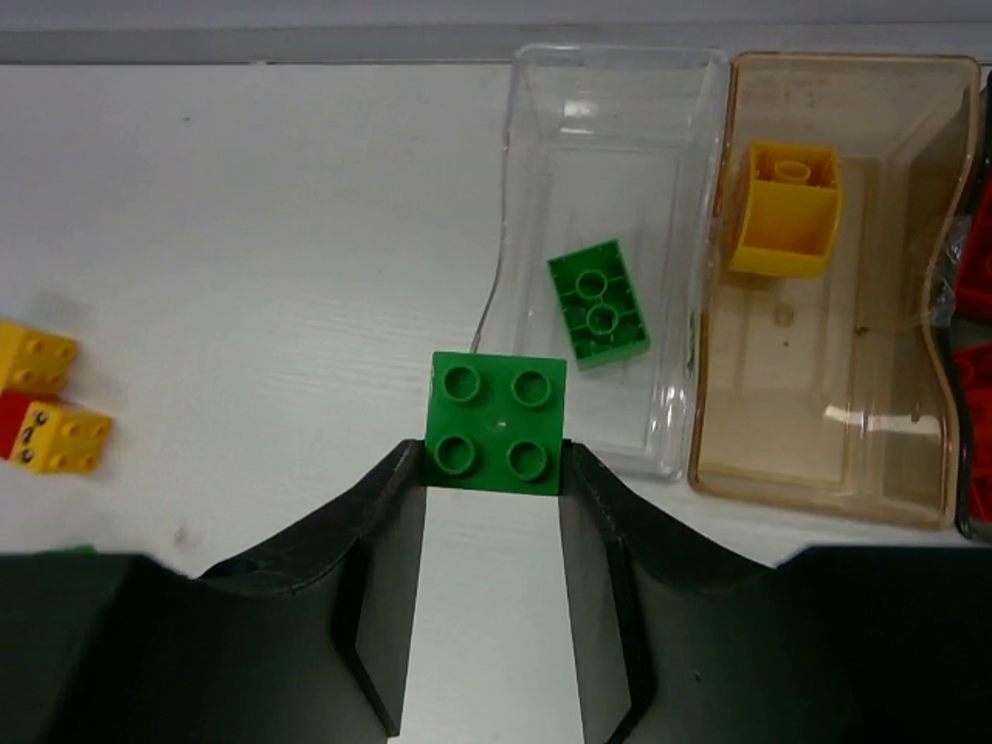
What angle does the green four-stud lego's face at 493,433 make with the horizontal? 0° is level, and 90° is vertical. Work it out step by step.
Normal (right, down, forward): [-0.09, -0.17, -0.98]
Up: [-0.18, -0.14, -0.97]
Result: 5 degrees.
